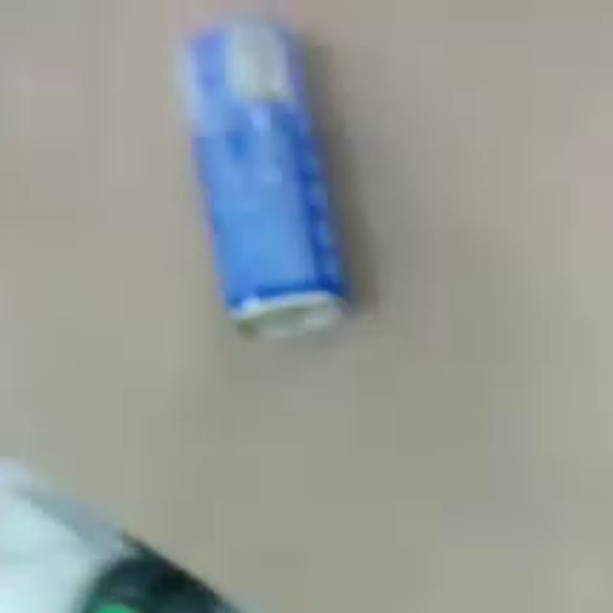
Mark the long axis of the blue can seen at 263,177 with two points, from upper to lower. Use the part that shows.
230,22 and 294,332
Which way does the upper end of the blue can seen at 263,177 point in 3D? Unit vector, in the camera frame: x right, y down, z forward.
x=-0.18, y=-0.96, z=0.23
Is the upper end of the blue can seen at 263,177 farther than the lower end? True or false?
true
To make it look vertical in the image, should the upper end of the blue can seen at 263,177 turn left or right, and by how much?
turn it 12° right
